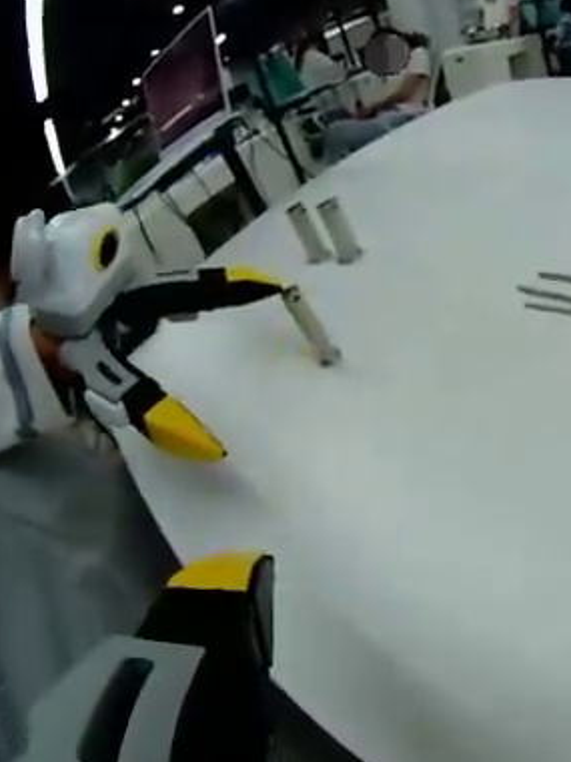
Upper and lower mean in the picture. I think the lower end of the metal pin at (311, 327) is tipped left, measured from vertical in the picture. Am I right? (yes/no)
No
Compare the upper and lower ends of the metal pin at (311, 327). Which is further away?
Lower
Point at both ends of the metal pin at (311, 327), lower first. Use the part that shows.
(334, 365) and (288, 289)
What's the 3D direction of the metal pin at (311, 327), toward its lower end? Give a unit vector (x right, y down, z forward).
[0.52, 0.65, 0.56]
